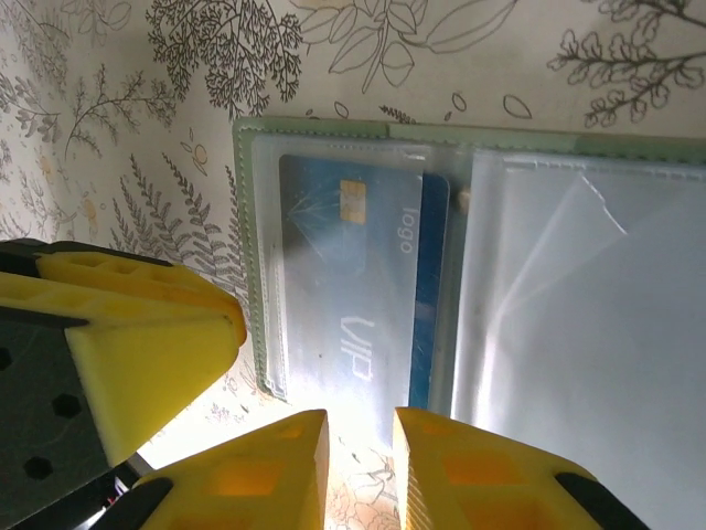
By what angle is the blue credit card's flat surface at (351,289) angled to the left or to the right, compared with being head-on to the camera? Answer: 43° left.
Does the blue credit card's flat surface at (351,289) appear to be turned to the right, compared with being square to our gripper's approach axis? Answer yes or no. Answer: No.
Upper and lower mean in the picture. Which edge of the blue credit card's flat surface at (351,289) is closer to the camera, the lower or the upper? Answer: Upper.
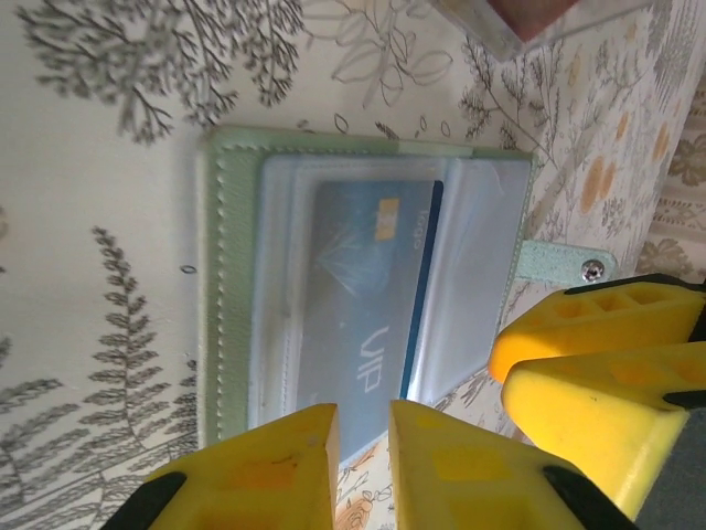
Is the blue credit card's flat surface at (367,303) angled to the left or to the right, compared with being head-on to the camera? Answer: Right.
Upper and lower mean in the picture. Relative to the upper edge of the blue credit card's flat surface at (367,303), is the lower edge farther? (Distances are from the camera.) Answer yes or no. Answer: Yes.
